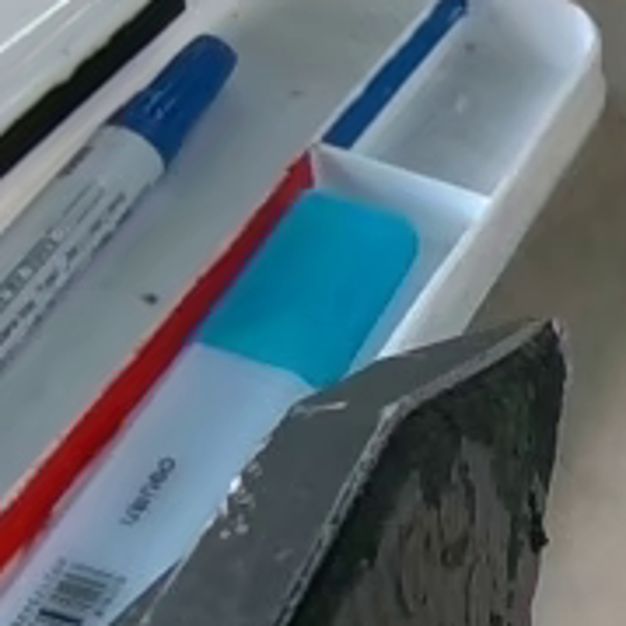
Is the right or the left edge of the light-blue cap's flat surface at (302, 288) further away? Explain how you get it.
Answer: Normal (right, down, forward): (-0.11, -0.65, -0.76)
Result: the left edge
